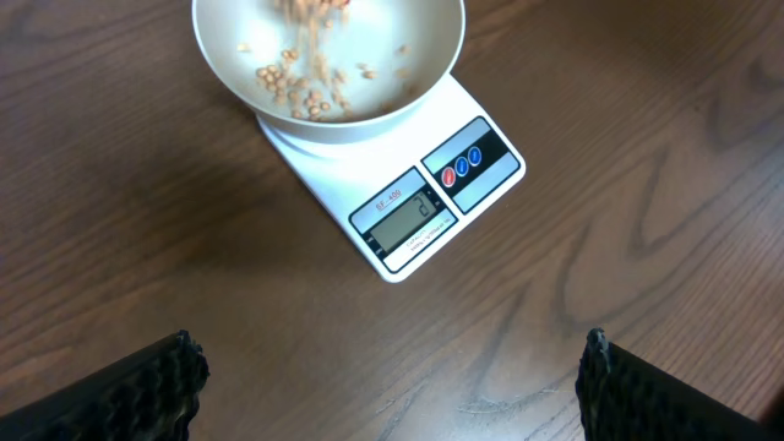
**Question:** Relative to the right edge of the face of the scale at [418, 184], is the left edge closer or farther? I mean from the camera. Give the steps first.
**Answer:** Normal (right, down, forward): [0.16, -0.18, -0.97]
Result: Closer.

